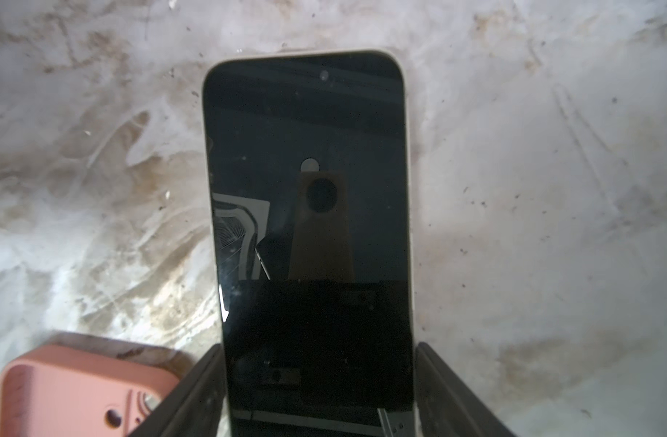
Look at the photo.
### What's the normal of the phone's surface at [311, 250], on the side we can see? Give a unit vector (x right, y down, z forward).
x=0.01, y=0.04, z=-1.00

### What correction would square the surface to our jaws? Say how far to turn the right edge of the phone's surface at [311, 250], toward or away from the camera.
Turn it 3 deg away from the camera

